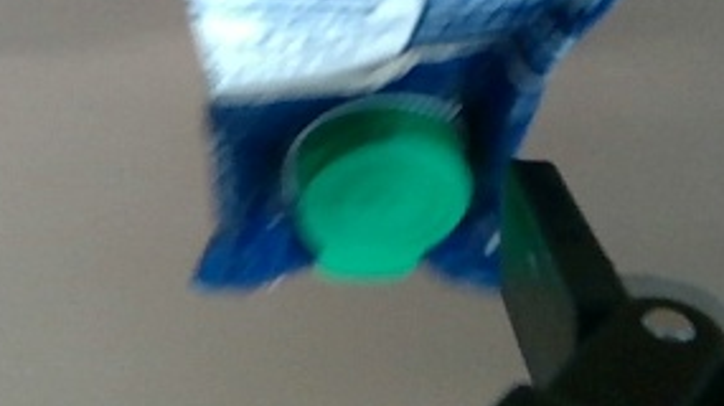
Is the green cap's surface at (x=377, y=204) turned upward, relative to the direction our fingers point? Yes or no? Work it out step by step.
Normal (right, down, forward): (0.11, 0.71, -0.69)
Fingers: (-0.08, -0.42, 0.91)
Result: no
